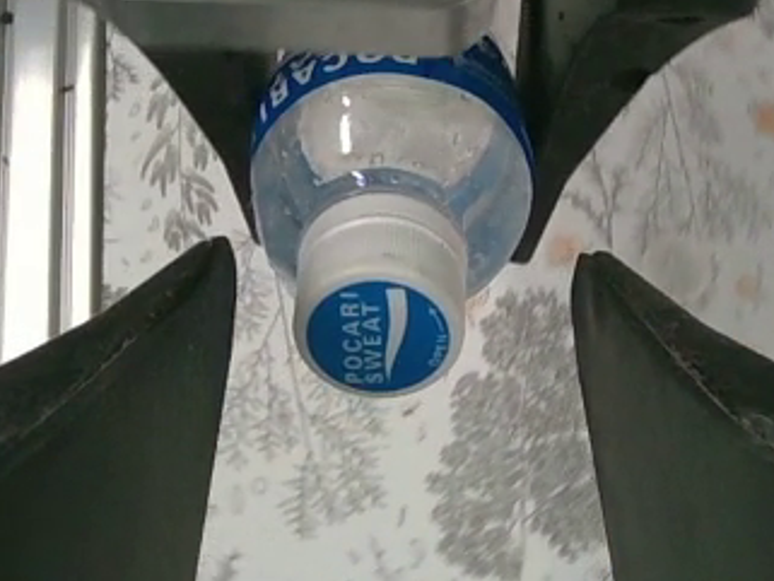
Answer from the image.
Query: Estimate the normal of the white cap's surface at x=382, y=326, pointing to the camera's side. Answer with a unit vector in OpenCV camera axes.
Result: x=-0.04, y=0.58, z=-0.82
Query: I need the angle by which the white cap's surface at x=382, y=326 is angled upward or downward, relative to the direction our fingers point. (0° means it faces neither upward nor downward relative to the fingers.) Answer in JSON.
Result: {"direction": "up", "degrees": 23}
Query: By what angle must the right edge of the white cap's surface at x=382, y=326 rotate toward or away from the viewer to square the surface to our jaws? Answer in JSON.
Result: {"turn": "away", "degrees": 1}
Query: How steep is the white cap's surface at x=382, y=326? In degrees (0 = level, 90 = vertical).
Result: 44°.
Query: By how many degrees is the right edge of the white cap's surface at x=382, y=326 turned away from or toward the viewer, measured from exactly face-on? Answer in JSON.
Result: {"direction": "toward", "degrees": 3}
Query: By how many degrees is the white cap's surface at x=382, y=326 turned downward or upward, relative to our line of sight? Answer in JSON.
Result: {"direction": "down", "degrees": 37}
